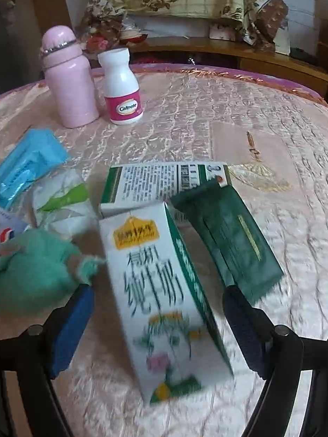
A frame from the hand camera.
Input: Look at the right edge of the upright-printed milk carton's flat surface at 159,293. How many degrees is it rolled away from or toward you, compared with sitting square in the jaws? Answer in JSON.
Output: {"direction": "toward", "degrees": 5}
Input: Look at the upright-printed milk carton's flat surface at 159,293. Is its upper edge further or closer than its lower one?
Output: further
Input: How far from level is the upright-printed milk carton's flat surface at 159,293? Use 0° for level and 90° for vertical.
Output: 1°
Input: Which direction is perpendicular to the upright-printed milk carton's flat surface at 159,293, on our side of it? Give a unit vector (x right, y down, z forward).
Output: [-0.05, -0.57, -0.82]
